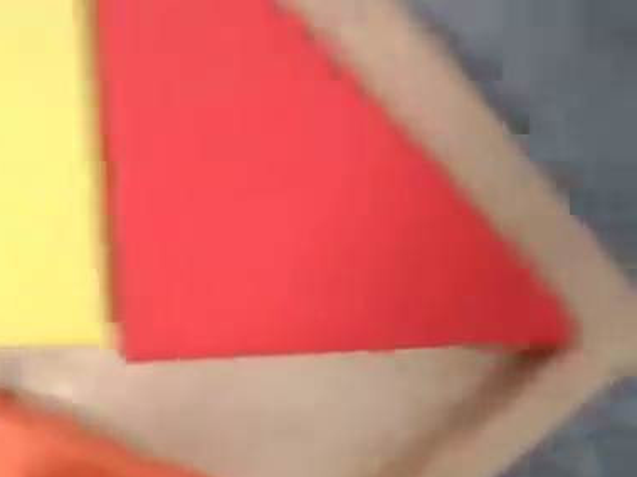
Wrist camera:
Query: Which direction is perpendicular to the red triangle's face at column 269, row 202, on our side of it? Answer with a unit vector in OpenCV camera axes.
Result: [0.28, 0.17, -0.94]
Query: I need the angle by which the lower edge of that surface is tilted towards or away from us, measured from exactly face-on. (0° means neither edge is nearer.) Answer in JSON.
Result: {"direction": "away", "degrees": 7}
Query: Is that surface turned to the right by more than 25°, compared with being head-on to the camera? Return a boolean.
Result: false
